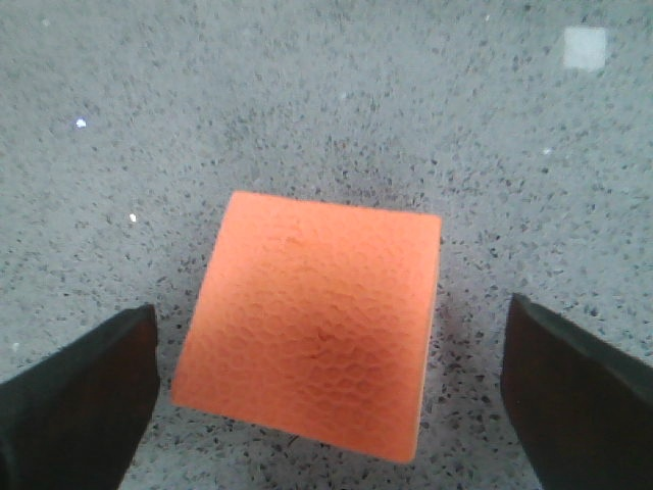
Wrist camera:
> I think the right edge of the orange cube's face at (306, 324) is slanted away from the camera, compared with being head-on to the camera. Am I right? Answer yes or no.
no
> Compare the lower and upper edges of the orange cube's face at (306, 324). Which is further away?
upper
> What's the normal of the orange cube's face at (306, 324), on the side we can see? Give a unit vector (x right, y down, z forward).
[-0.17, -0.35, -0.92]
